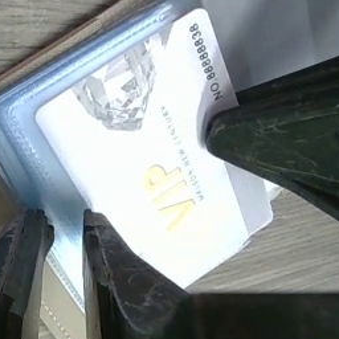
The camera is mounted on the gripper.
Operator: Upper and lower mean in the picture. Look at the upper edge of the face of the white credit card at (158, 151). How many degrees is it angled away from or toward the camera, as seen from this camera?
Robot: 26 degrees toward.
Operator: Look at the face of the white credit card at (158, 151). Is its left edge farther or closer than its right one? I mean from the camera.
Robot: Closer.
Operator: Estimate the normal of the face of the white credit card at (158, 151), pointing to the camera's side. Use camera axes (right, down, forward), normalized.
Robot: x=0.53, y=0.41, z=-0.75
